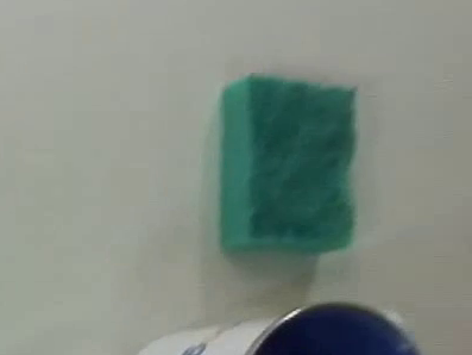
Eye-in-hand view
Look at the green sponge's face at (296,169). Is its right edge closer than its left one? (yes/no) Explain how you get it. Normal (right, down, forward): [0.64, -0.22, -0.73]
Result: No.
